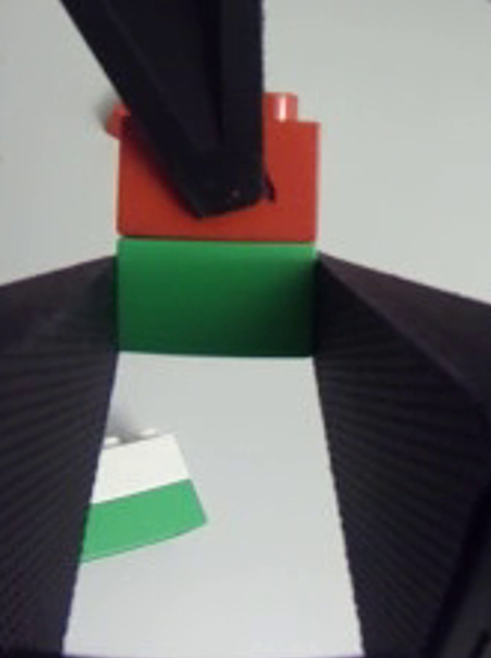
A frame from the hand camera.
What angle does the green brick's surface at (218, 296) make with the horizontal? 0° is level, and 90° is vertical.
44 degrees.

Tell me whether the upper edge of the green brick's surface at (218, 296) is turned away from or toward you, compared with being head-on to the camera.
Toward me.

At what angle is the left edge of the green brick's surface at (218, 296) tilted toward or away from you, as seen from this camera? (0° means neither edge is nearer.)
Toward me by 1 degree.

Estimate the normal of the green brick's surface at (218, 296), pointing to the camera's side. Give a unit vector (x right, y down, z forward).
(0.06, 0.24, -0.97)

